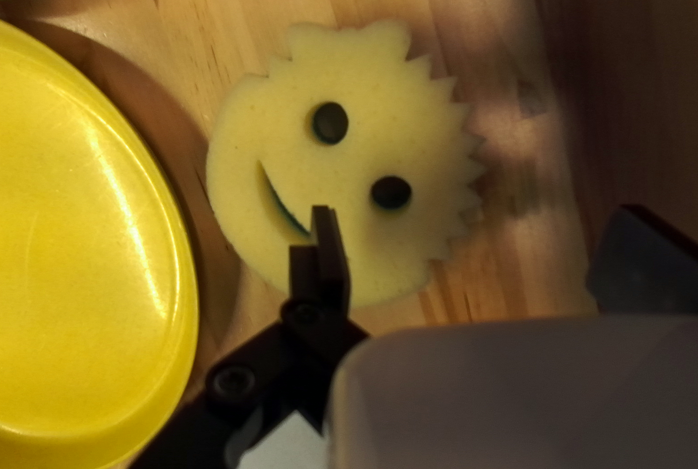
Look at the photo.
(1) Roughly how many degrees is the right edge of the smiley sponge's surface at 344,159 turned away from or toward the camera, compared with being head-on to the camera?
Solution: 5 degrees toward
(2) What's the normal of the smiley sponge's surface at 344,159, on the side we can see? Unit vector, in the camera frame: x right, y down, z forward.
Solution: [-0.07, 0.27, -0.96]
